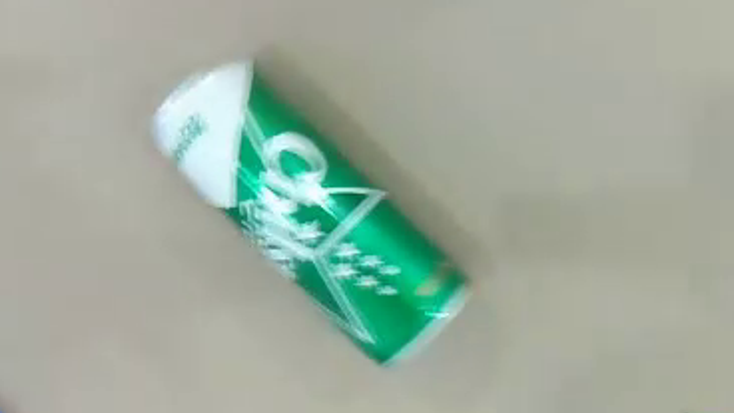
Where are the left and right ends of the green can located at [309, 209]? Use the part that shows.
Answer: [181, 84] and [440, 331]
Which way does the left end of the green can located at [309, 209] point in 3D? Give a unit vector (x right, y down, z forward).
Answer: x=-0.72, y=-0.69, z=-0.02
